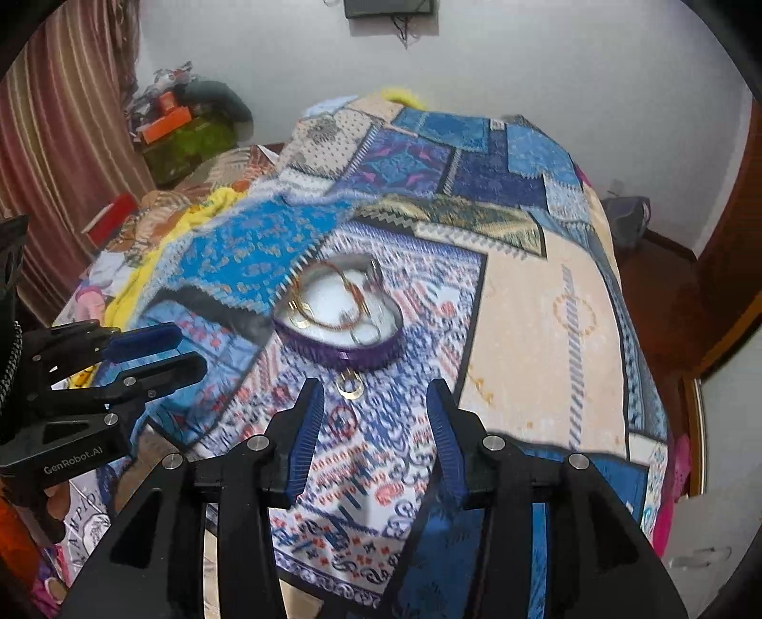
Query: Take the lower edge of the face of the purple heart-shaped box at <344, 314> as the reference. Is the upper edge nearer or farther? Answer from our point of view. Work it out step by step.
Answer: Normal (right, down, forward): (0.01, -0.65, -0.76)
Result: farther
